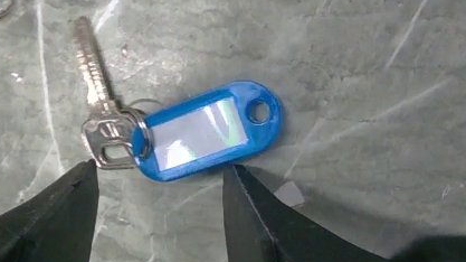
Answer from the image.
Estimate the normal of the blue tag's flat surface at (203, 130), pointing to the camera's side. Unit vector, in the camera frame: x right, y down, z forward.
(-0.27, 0.24, -0.93)

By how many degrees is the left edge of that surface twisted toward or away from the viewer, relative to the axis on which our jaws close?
22° away from the viewer

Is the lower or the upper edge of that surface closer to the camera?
The upper edge

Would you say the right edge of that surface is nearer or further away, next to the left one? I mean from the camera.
Nearer

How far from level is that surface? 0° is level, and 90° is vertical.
8°

